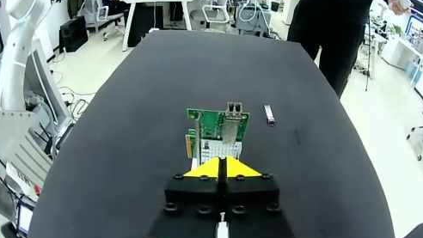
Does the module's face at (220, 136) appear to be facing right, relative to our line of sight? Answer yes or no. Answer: No.
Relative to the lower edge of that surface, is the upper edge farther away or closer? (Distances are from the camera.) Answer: Closer.
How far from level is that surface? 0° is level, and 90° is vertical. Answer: 80 deg.
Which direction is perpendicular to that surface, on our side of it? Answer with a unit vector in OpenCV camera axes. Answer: x=-0.26, y=0.58, z=-0.77
